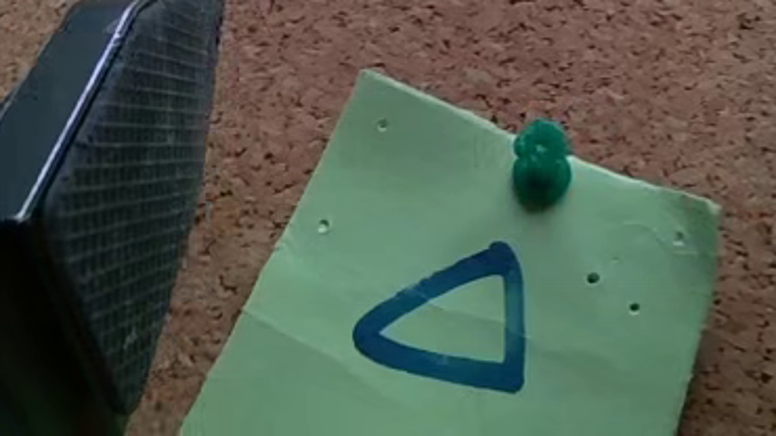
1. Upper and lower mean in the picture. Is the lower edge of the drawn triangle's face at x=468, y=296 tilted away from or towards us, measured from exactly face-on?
towards us
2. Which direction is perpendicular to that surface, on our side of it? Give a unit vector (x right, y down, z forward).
(-0.06, -0.29, -0.96)
